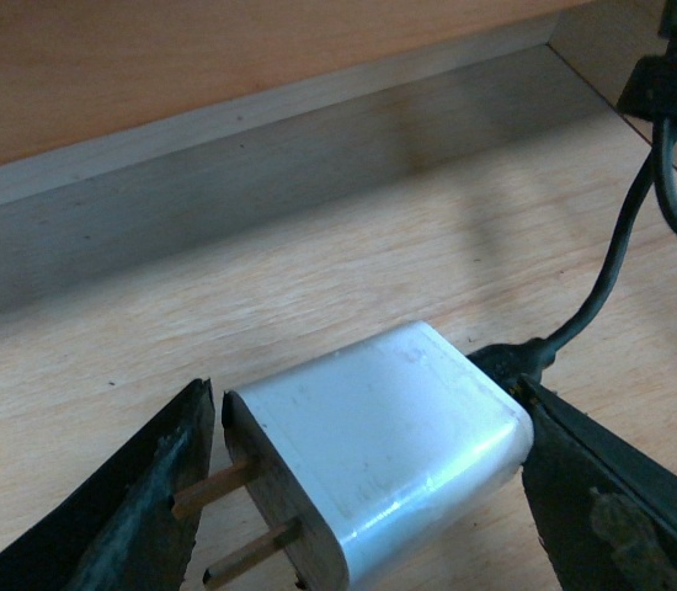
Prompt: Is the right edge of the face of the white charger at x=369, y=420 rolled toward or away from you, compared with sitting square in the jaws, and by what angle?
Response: 4 deg away

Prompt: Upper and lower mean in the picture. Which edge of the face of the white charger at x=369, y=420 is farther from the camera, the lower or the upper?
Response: upper

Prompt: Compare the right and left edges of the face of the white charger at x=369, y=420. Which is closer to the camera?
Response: left

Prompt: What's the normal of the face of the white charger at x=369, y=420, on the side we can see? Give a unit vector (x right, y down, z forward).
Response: x=0.13, y=-0.77, z=-0.63

